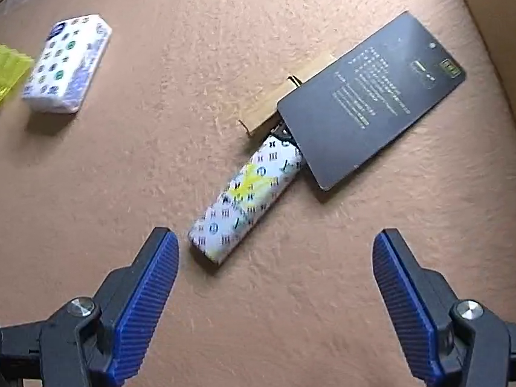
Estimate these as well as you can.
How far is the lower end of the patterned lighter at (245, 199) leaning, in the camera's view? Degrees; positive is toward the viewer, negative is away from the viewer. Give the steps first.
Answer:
Ends: lower (197, 256); upper (292, 142)
Axis, upper to lower (right, down, forward): (-0.64, 0.77, -0.03)
Result: 0
